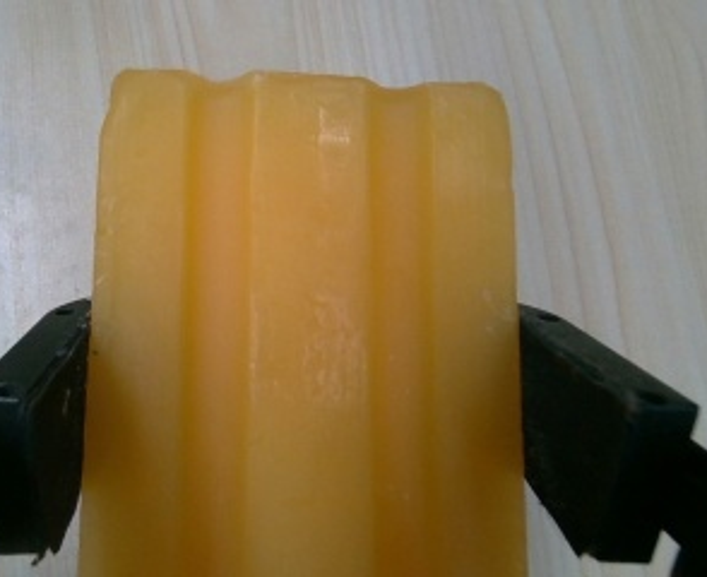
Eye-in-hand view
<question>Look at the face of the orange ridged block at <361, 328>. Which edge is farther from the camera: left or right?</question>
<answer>the right edge</answer>
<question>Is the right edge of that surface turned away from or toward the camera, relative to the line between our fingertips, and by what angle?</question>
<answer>3 deg away from the camera</answer>
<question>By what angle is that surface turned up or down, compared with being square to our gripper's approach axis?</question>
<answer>25 deg up</answer>
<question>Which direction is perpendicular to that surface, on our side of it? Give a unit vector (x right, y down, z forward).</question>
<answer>x=0.27, y=-0.12, z=-0.96</answer>
